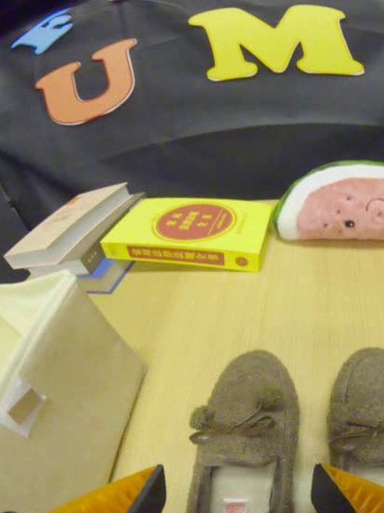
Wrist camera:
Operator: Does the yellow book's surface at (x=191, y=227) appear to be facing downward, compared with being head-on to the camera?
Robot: No
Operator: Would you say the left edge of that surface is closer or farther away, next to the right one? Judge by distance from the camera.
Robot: Farther away
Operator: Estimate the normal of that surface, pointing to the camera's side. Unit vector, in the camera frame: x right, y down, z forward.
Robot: x=-0.11, y=-0.78, z=-0.61
